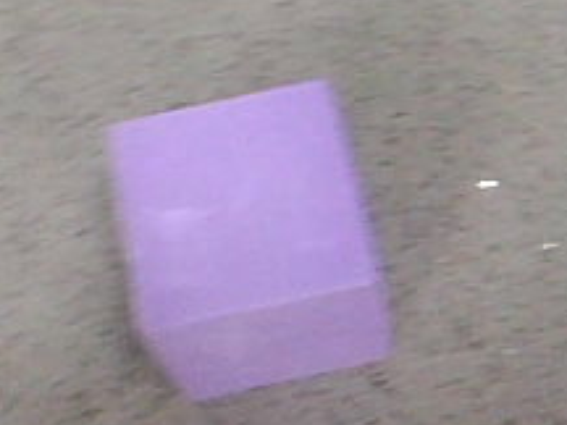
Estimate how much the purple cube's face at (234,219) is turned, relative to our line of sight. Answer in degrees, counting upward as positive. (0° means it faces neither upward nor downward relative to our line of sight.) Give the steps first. Normal (right, down, forward): (-0.11, -0.41, -0.90)
Result: 24
